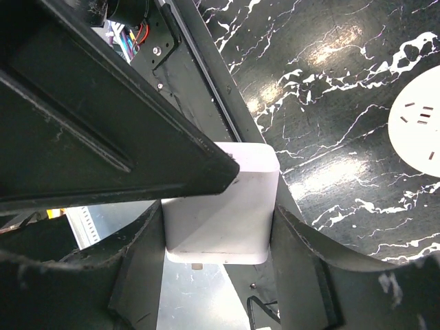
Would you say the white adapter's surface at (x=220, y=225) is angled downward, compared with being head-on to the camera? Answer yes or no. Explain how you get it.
Normal (right, down, forward): [-0.01, 0.41, -0.91]
Result: yes
